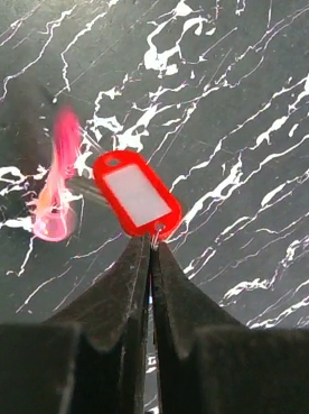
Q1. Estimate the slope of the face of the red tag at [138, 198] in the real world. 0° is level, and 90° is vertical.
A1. 84°.

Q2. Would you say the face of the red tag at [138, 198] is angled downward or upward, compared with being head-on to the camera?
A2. Upward.

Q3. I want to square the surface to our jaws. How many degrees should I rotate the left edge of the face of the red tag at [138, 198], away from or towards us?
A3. Turn it 5° towards us.

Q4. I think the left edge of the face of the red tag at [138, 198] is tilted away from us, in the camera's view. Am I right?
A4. Yep.

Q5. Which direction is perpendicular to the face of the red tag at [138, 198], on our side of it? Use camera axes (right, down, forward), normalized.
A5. x=-0.09, y=-0.60, z=-0.80

